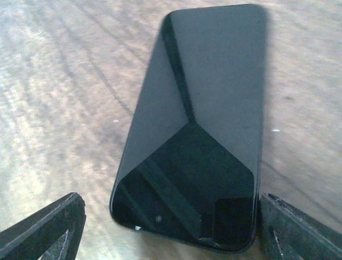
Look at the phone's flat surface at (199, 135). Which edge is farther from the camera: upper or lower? The upper edge.
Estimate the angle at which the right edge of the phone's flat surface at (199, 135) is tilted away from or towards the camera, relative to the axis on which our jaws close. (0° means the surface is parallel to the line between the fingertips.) Towards the camera by 15°.
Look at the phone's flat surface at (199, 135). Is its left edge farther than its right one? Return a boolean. True
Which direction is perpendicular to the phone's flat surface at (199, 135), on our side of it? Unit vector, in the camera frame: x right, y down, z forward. [-0.26, -0.38, -0.89]
